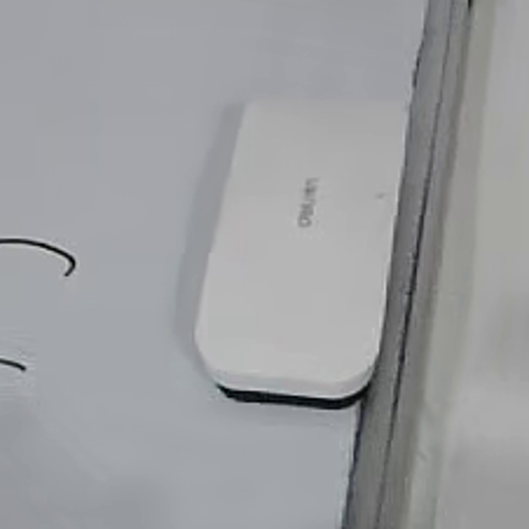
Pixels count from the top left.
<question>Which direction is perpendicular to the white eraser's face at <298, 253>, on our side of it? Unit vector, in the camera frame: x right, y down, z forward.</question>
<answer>x=-0.07, y=-0.65, z=-0.75</answer>
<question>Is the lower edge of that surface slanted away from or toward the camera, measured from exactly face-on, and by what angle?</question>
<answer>Toward the camera by 41 degrees</answer>
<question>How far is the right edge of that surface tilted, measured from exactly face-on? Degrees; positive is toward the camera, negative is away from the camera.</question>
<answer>3</answer>
